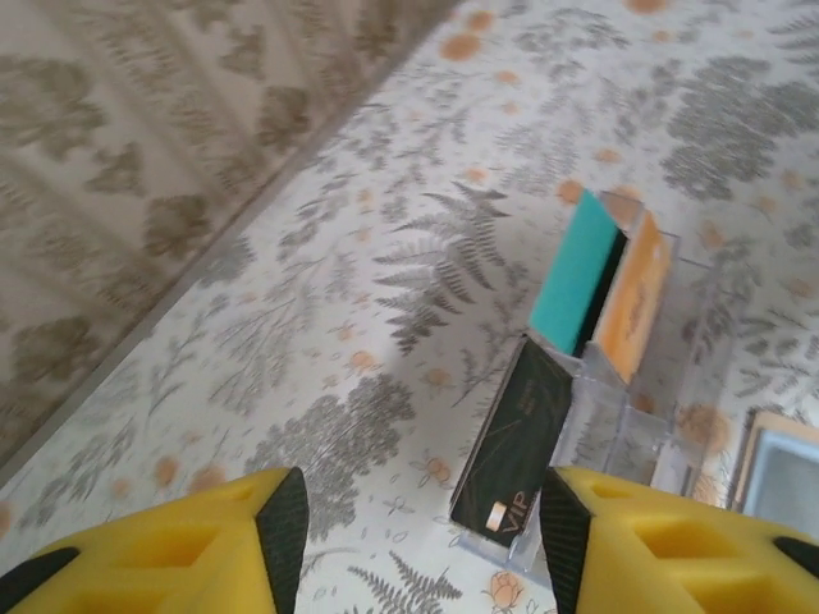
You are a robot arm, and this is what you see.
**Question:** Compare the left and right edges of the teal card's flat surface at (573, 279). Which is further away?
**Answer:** the right edge

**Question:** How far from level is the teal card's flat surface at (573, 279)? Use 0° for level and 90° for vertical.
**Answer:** 51 degrees

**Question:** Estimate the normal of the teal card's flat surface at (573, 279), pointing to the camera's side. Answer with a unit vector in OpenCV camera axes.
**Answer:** [0.54, -0.02, -0.84]

